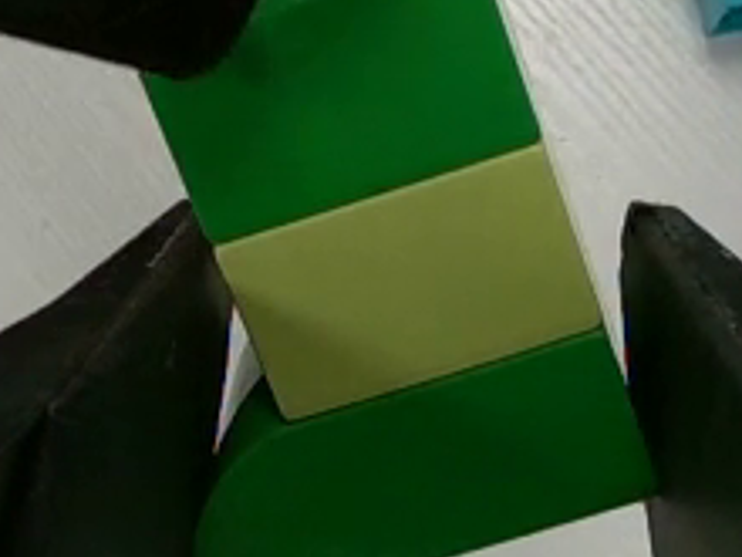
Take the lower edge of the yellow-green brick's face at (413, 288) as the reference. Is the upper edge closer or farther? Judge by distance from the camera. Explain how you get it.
Normal (right, down, forward): [-0.04, 0.41, -0.91]
Result: Closer
